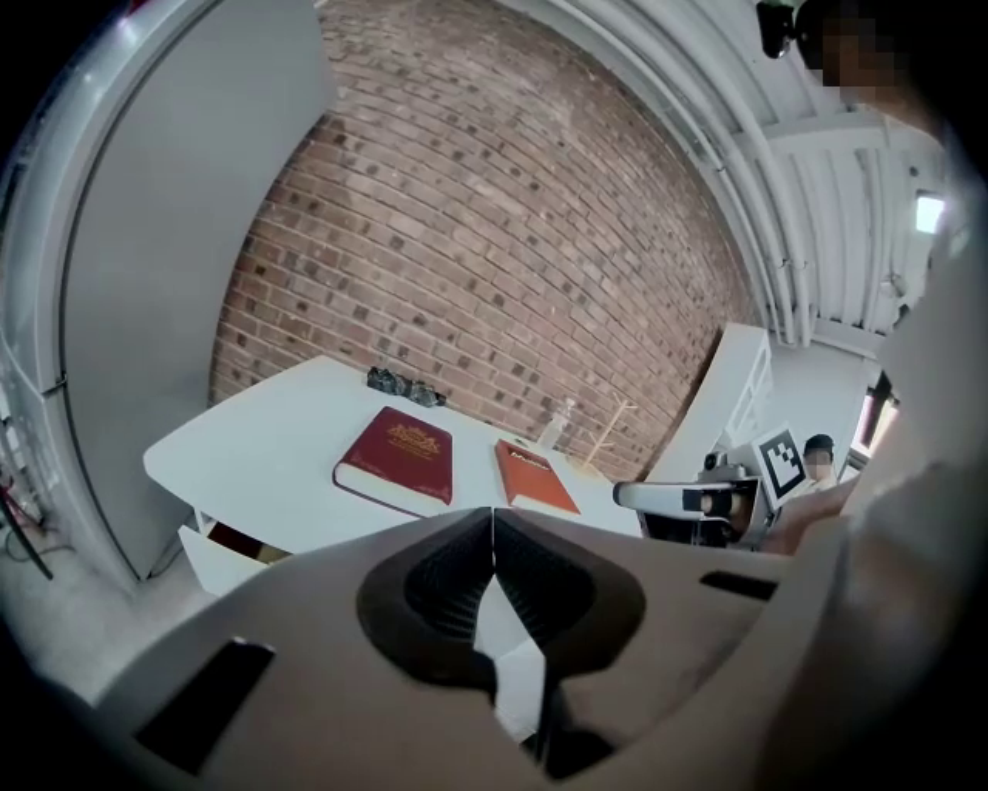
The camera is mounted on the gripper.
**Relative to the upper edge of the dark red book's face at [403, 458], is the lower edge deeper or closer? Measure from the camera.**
Closer

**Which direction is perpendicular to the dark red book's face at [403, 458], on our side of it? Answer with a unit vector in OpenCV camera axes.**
[0.47, -0.87, -0.18]

